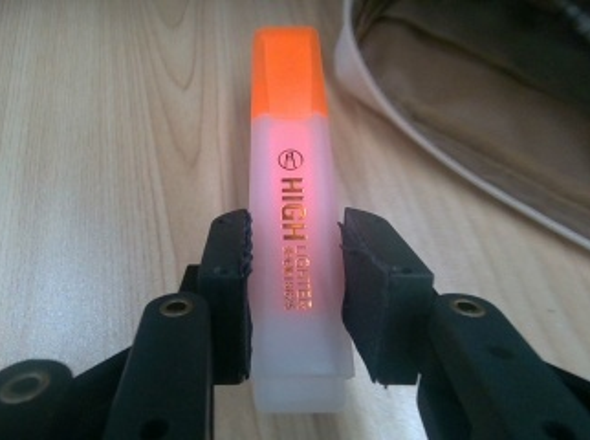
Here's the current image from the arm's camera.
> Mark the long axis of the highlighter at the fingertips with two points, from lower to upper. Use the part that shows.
(303, 411) and (283, 26)
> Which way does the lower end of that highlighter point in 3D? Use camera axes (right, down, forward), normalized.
x=0.05, y=0.92, z=-0.40
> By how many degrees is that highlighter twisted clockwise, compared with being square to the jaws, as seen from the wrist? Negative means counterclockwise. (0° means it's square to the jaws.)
-1
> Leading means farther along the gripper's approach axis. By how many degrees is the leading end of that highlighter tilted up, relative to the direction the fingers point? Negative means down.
49
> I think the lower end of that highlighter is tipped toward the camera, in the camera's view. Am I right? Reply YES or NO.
YES
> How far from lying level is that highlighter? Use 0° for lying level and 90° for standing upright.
2°.
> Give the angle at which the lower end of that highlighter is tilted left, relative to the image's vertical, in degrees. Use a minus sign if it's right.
-3
